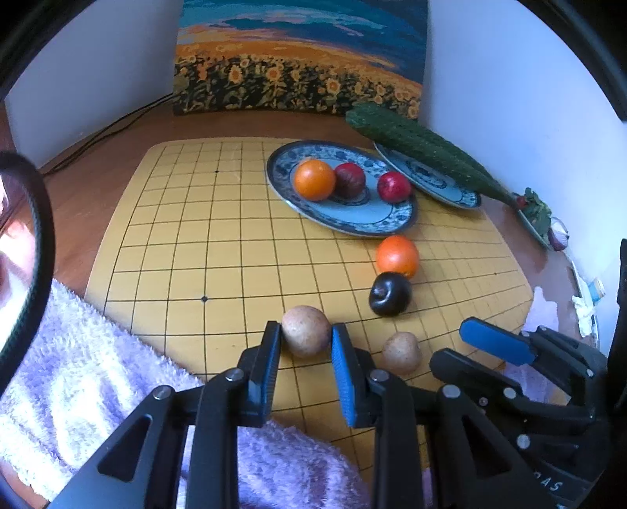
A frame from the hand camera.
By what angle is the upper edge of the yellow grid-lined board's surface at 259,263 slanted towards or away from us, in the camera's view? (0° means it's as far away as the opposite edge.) 35° away.
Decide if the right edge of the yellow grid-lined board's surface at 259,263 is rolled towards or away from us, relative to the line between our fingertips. Away.
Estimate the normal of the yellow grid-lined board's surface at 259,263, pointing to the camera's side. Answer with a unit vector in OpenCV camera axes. [0.22, -0.61, -0.76]
